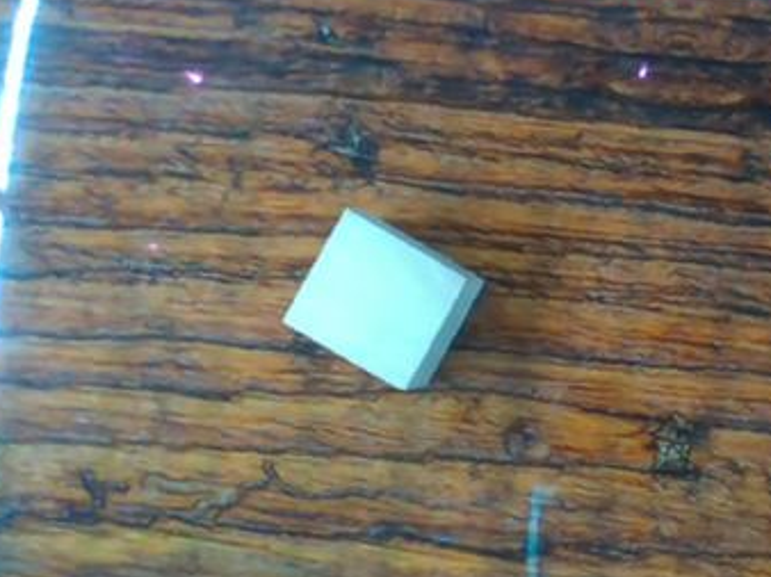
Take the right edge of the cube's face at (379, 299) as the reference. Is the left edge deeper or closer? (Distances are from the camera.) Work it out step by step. Normal (right, down, forward): [-0.21, -0.06, -0.97]
Result: deeper
